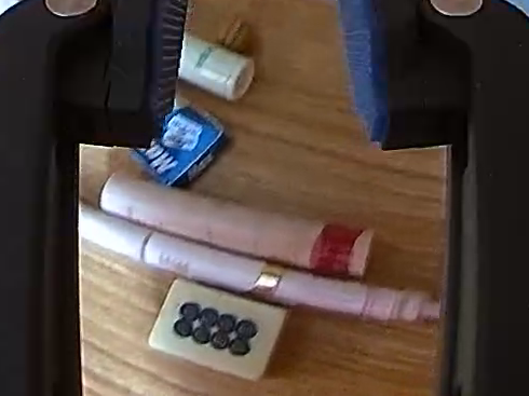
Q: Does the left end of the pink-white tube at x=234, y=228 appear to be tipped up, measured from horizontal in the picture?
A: Yes.
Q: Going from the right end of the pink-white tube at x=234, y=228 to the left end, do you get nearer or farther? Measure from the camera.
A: Farther.
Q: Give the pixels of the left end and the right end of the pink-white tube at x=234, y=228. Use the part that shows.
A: x=102, y=187 and x=369, y=255
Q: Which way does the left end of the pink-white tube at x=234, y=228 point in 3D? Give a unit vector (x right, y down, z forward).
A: x=-0.94, y=-0.23, z=0.27
